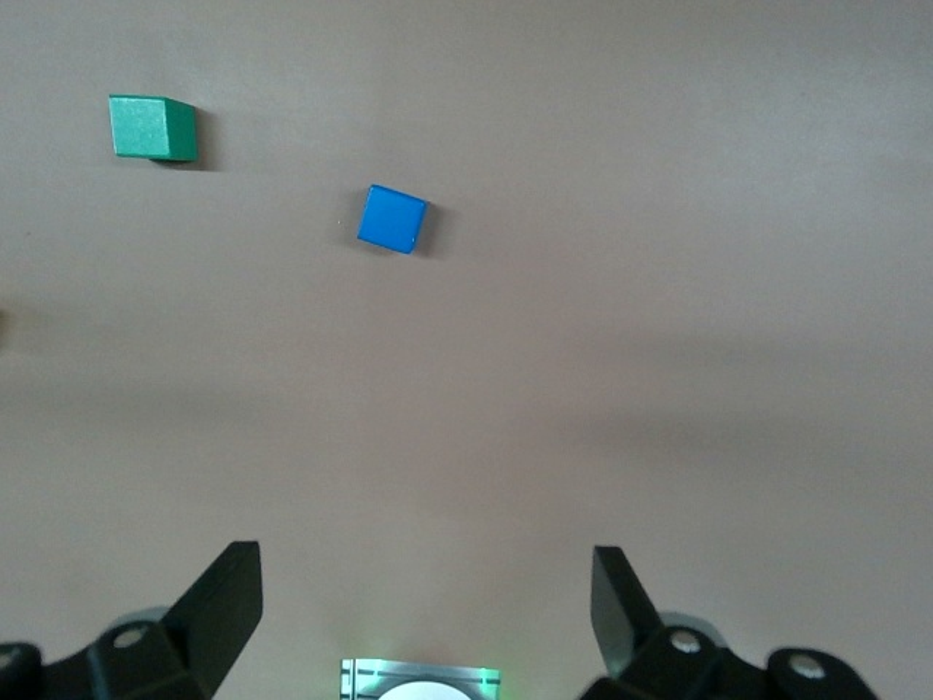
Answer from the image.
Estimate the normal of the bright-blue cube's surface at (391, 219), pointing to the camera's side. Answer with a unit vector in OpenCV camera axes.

[-0.03, 0.26, -0.96]

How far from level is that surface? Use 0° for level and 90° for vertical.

1°

